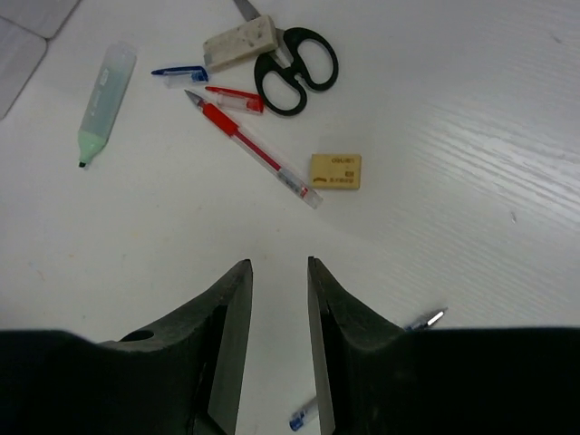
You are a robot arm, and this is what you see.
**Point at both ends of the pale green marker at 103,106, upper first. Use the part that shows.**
126,43 and 81,167

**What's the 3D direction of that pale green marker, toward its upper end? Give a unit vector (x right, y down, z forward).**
(0.39, -0.91, -0.10)

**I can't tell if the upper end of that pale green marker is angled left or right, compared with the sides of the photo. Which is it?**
Right.

